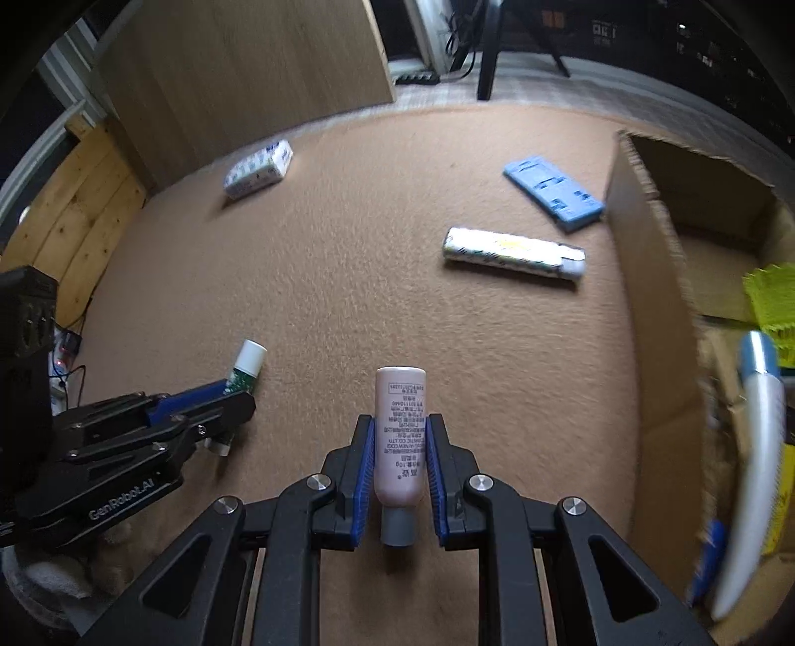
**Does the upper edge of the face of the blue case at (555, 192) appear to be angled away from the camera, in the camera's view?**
Yes

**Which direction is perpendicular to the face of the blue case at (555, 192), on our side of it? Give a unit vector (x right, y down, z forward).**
x=-0.30, y=-0.48, z=-0.82

